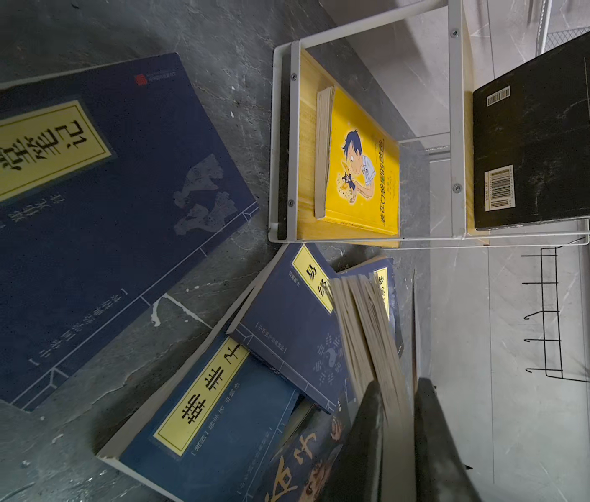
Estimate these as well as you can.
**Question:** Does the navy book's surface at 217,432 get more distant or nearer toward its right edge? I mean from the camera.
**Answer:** More distant

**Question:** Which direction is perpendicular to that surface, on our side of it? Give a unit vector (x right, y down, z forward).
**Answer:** (0.78, -0.07, -0.63)

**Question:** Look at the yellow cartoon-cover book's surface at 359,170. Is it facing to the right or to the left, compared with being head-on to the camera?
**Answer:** Right

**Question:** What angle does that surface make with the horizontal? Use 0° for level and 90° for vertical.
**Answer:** 6°

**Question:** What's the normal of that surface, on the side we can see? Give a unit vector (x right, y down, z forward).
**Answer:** (0.75, 0.04, -0.66)

